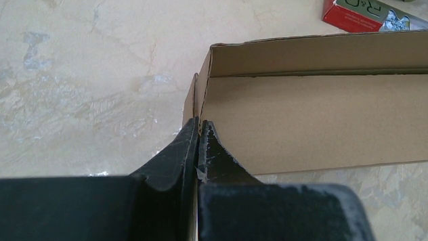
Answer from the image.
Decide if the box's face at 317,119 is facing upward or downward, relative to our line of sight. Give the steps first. Normal (right, down, forward): (0.16, -0.18, -0.97)
Result: Up
